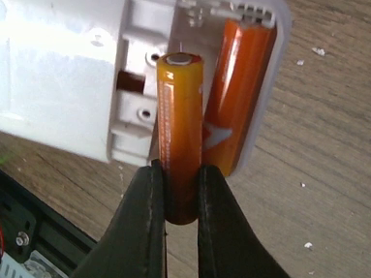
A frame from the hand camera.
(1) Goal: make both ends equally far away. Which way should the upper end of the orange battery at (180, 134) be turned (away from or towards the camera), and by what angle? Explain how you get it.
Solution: Ends: upper (181, 52); lower (179, 224)
Axis, lower to upper (right, down, forward): (0.01, -0.86, -0.52)
Result: Turn it away from the camera by 32°.
